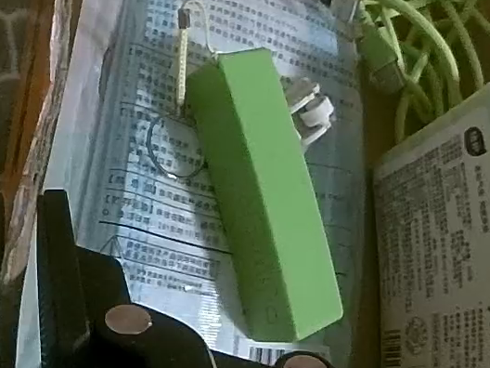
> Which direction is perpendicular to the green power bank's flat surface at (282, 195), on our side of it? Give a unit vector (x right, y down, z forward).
(0.51, -0.19, -0.84)
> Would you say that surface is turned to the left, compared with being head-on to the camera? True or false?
False.
